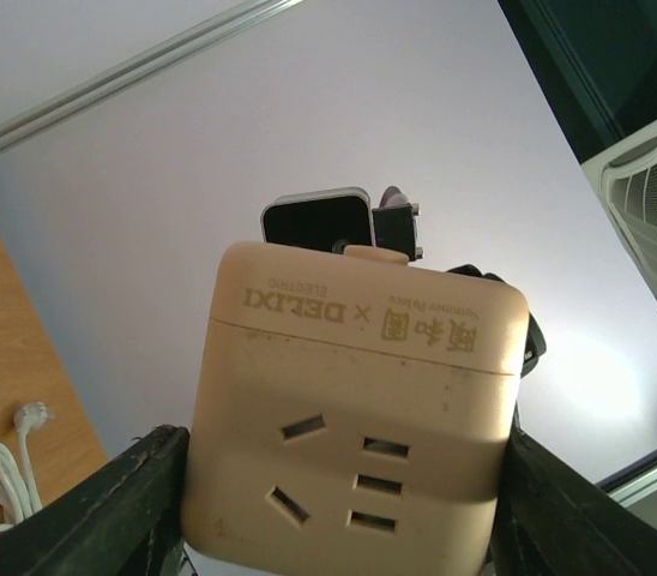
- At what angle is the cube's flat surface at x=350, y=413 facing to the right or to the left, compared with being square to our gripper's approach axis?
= To the left by 4°
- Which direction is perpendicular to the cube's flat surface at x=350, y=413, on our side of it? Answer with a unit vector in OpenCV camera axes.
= [-0.09, -0.04, -1.00]
